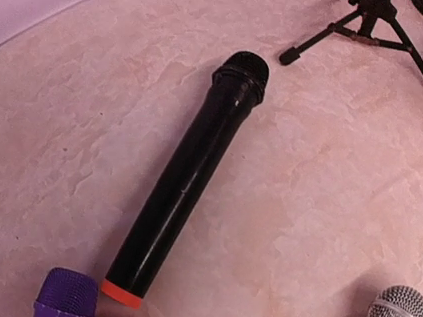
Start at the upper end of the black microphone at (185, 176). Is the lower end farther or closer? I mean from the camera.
Closer.
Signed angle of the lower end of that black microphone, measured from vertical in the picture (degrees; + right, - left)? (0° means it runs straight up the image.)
-30
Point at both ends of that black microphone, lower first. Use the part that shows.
(117, 299) and (255, 55)
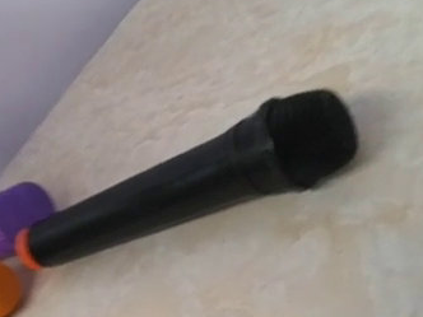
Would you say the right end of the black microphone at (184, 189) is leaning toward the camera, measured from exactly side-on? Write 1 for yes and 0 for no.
1
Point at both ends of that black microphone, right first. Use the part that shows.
(352, 120) and (19, 258)
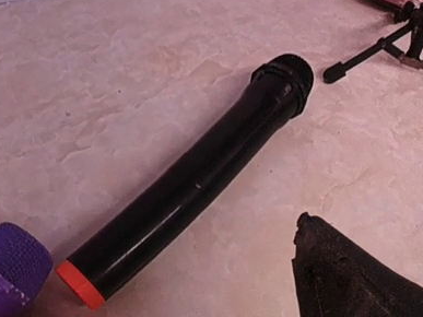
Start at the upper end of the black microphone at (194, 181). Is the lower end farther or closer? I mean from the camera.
Closer.
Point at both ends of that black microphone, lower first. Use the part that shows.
(74, 292) and (303, 59)
